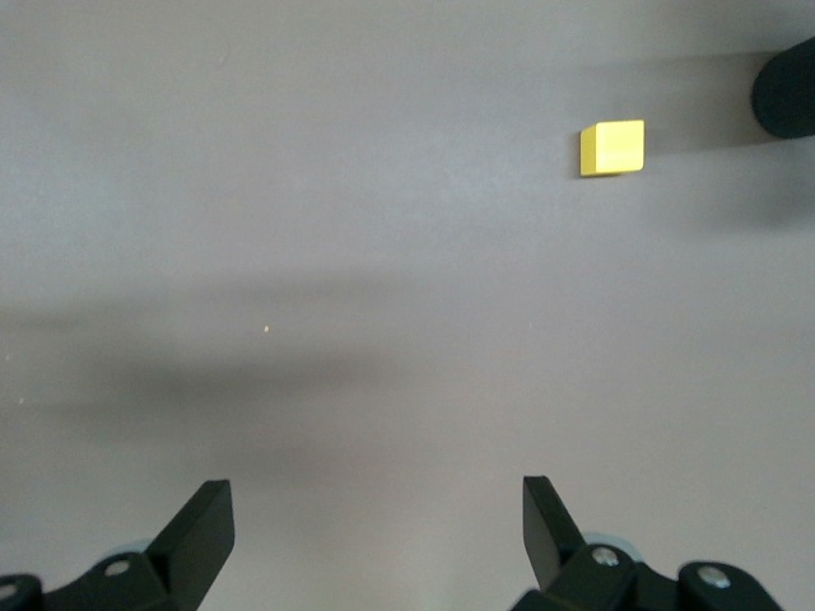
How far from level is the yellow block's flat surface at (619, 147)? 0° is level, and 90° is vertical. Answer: 1°
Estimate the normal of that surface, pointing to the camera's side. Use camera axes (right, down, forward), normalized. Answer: x=-0.01, y=0.17, z=-0.99
